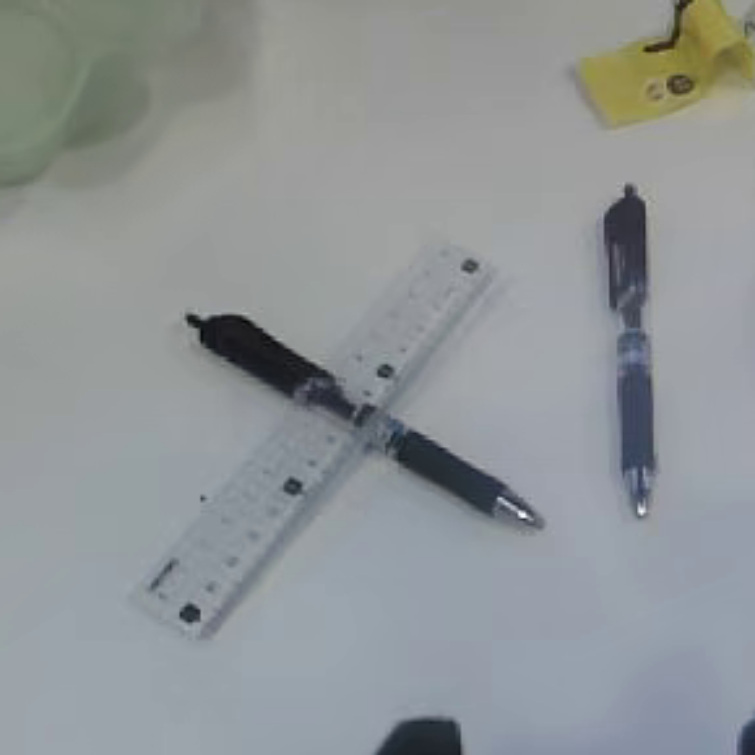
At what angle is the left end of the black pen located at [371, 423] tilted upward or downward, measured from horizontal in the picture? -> up by 32 degrees
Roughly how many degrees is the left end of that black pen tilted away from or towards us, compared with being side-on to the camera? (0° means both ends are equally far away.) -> away by 25 degrees
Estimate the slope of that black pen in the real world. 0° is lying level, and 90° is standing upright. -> 1 degree
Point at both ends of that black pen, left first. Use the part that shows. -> [190, 312] and [541, 528]
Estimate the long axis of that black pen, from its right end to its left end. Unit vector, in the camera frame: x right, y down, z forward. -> (-0.77, -0.47, 0.43)
